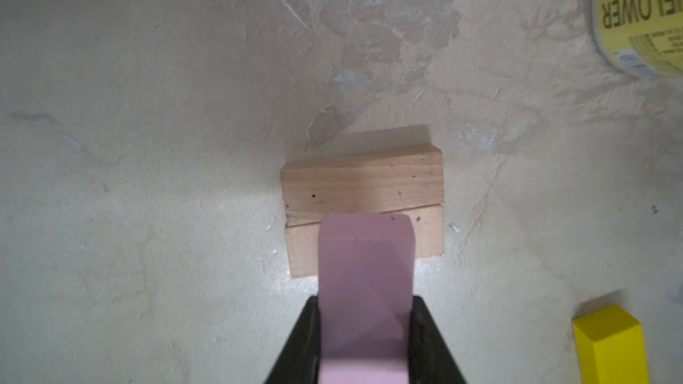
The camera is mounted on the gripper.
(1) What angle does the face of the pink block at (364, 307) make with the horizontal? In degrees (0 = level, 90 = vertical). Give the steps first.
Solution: Normal (right, down, forward): x=-0.11, y=0.27, z=-0.96
Up: x=0.02, y=0.34, z=-0.94
Result: 8 degrees
